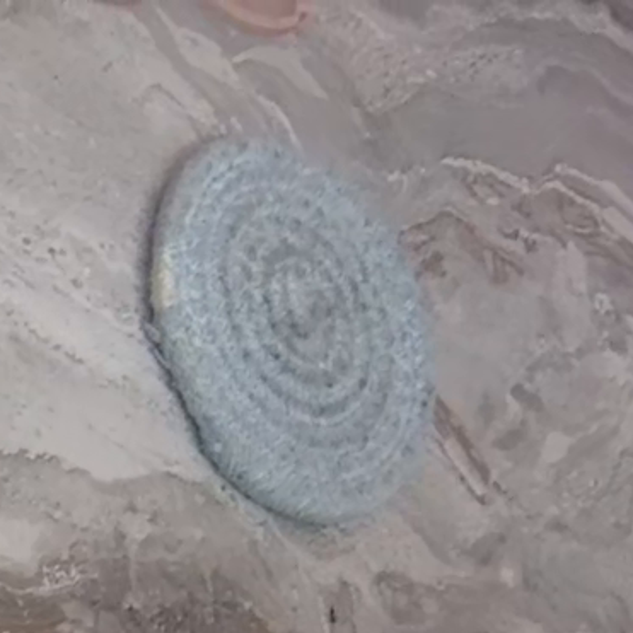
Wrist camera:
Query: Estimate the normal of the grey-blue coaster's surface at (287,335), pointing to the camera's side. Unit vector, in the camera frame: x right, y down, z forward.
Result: (0.73, -0.48, -0.49)
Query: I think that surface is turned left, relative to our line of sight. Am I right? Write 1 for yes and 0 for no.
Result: 0
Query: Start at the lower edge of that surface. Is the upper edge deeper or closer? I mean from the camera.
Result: Deeper
